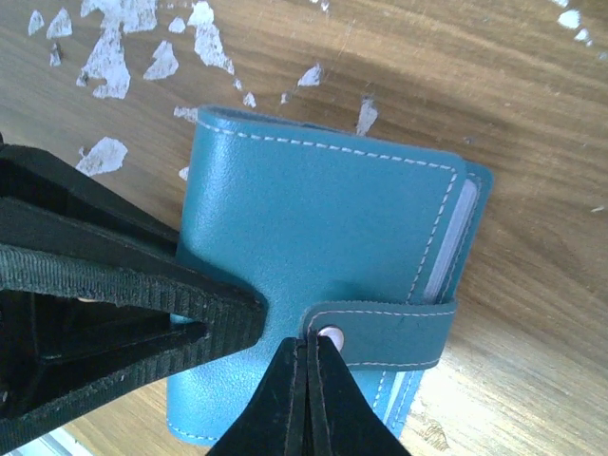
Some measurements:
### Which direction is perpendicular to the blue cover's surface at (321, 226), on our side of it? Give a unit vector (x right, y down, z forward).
(-0.01, 0.35, -0.94)

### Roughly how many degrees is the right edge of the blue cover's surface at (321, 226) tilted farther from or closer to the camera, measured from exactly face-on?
2° farther

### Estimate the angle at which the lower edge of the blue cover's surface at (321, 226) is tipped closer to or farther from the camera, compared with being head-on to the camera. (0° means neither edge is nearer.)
20° farther

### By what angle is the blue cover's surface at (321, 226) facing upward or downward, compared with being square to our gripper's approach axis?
6° up

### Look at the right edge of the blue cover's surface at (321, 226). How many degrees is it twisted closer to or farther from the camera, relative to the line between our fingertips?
0°

